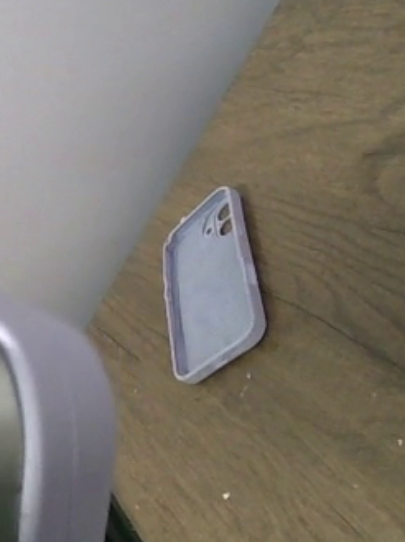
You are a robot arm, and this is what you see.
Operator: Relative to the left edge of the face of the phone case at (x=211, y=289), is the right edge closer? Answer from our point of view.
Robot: yes
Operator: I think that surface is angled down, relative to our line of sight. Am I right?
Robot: no
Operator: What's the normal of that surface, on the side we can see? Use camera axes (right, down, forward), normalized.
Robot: x=-0.76, y=-0.39, z=-0.51
